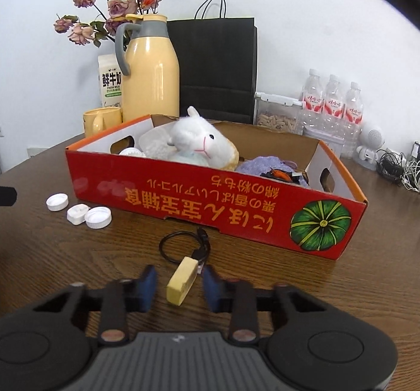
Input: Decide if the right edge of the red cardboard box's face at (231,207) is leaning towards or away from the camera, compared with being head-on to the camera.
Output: towards the camera
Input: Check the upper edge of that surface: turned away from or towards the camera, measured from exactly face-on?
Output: towards the camera
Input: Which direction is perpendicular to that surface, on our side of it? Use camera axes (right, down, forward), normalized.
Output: [-0.25, 0.51, -0.82]
